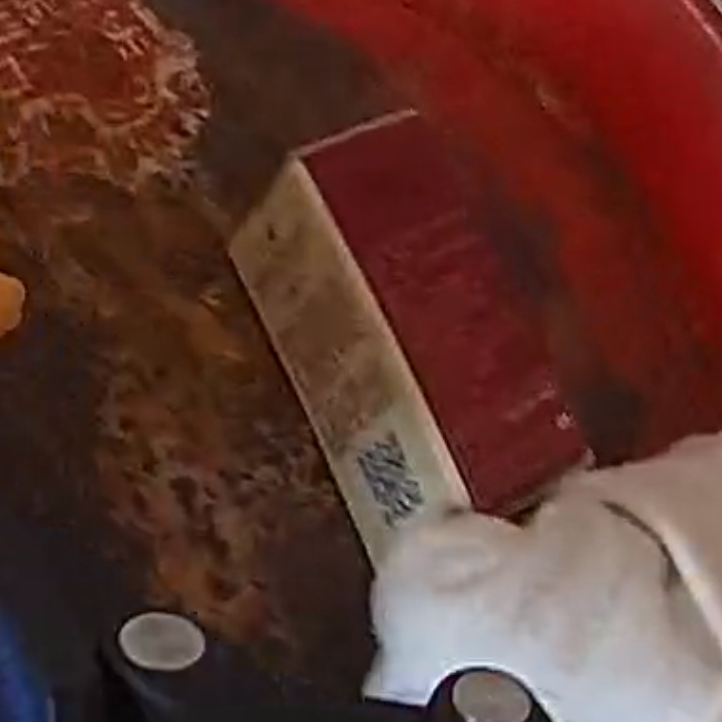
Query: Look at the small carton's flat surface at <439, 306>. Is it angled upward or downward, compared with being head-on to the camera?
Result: Up.
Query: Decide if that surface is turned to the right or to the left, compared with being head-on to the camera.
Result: Right.
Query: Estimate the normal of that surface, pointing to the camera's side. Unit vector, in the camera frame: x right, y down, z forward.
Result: x=0.44, y=-0.37, z=-0.82
